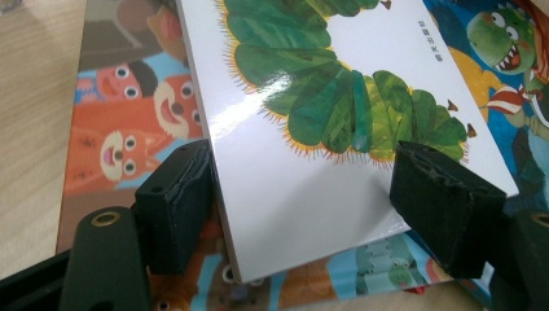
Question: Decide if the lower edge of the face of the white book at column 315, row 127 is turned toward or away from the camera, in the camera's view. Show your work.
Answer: Normal (right, down, forward): [0.21, -0.29, -0.93]
Result: Toward.

